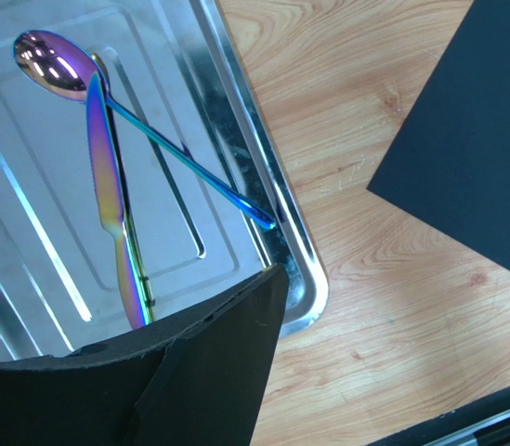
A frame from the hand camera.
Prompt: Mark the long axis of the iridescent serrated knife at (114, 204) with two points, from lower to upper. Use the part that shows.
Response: (141, 327) and (85, 71)

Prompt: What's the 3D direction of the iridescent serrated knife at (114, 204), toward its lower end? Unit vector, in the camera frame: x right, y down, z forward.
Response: x=0.15, y=0.98, z=0.12

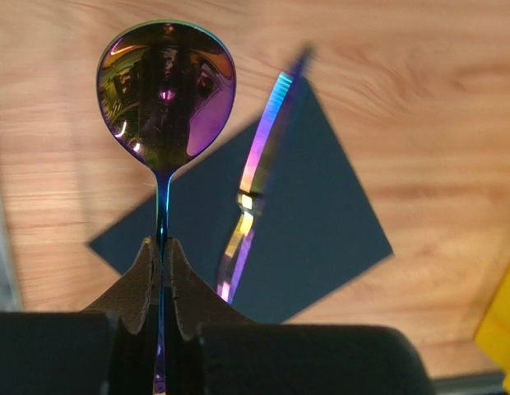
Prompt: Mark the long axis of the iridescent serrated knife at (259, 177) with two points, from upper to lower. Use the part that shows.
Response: (299, 43) and (221, 300)

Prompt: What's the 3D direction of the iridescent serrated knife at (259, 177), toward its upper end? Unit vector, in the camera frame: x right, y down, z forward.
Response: x=0.26, y=-0.89, z=-0.38

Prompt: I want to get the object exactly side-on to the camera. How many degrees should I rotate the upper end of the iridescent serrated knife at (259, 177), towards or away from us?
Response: Turn it 22° away from us

